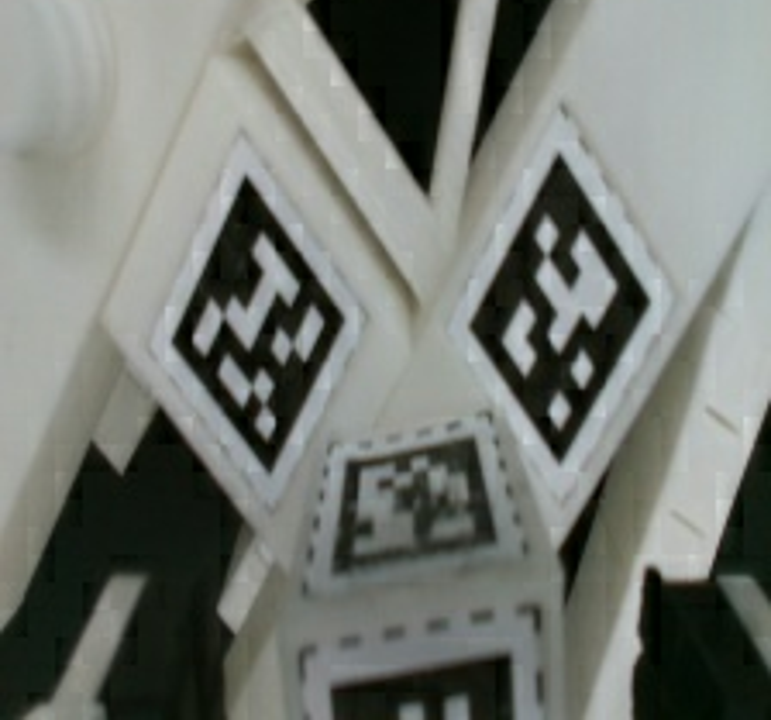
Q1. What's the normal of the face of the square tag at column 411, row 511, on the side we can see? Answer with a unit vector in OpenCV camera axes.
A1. x=-0.12, y=-0.96, z=-0.25

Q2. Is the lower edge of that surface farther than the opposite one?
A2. No.

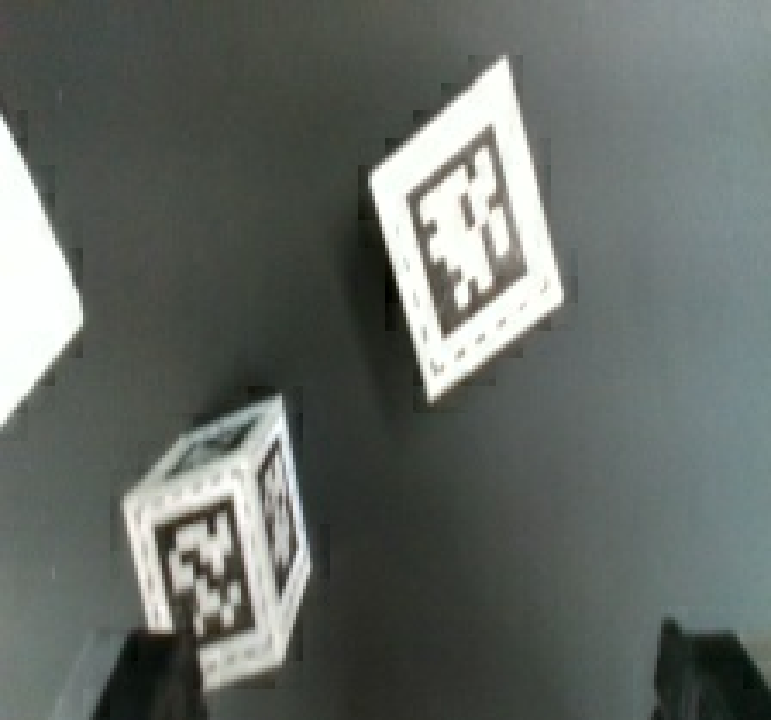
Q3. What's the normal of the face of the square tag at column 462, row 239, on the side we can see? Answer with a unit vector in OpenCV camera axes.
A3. x=-0.08, y=0.21, z=-0.97

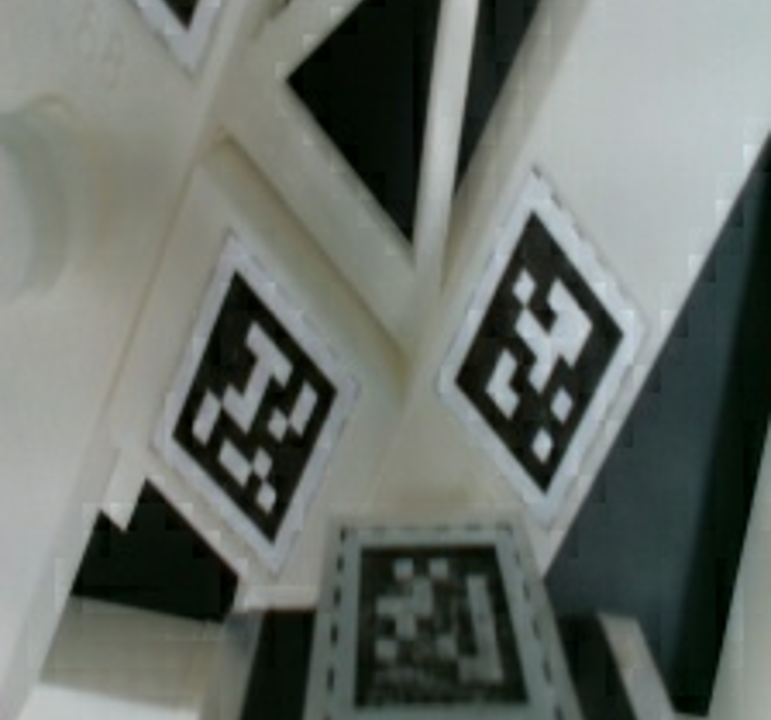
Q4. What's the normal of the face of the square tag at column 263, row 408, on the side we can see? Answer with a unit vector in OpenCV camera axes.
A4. x=0.04, y=0.31, z=-0.95

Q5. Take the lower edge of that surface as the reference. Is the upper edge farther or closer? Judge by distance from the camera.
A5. Closer.

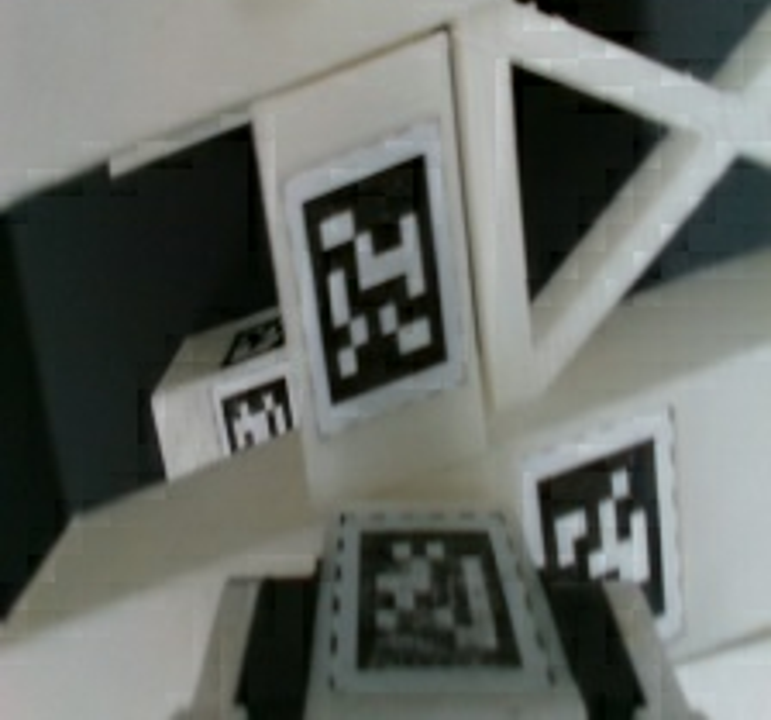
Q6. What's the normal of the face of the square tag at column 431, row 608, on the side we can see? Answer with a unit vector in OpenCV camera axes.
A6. x=0.01, y=-0.95, z=-0.30

